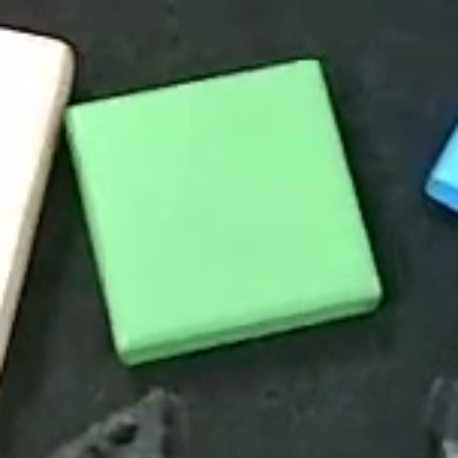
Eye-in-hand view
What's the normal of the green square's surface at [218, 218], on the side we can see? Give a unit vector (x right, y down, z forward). [-0.01, -0.32, -0.95]
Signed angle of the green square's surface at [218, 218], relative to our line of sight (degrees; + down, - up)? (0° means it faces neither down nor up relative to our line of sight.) -19
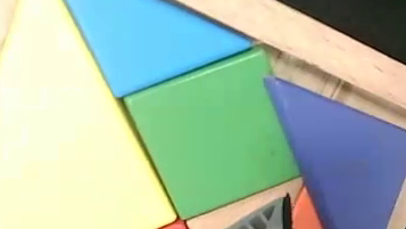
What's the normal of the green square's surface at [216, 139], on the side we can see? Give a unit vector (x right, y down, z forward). [-0.01, 0.28, -0.96]
